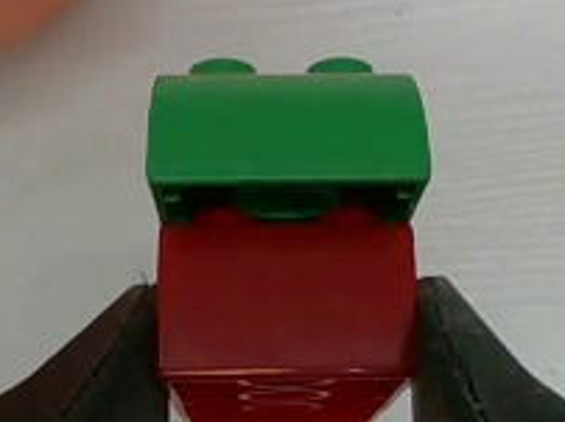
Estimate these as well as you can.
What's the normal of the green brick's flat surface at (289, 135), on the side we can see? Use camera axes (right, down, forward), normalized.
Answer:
x=0.03, y=-0.44, z=-0.90
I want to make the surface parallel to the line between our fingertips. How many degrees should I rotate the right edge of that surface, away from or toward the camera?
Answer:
Turn it 5 deg toward the camera.
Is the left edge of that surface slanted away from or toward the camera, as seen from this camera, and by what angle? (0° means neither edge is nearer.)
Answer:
3 deg toward.
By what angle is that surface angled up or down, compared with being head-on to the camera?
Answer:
30 deg up.
